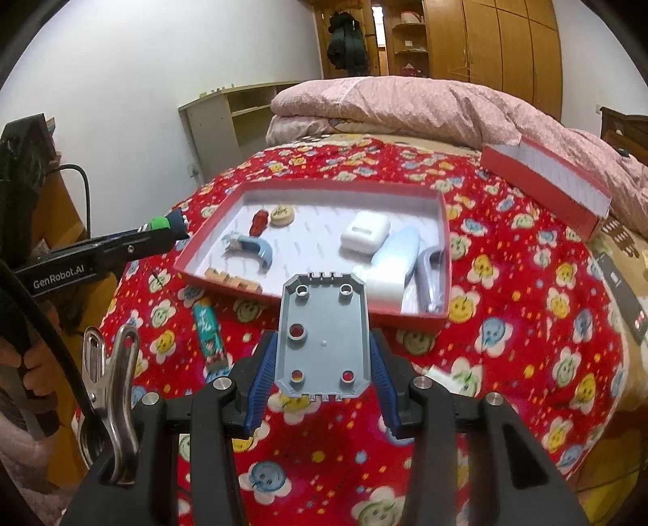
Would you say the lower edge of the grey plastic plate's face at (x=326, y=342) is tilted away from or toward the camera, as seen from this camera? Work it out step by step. Normal (right, down, forward): [-0.07, -0.64, -0.77]
Result: toward the camera
